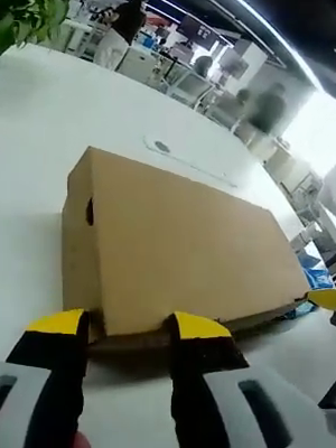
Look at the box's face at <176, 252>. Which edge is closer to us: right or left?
left
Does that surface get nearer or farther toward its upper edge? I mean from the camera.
farther
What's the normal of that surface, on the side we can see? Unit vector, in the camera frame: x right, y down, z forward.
[0.56, -0.54, -0.63]
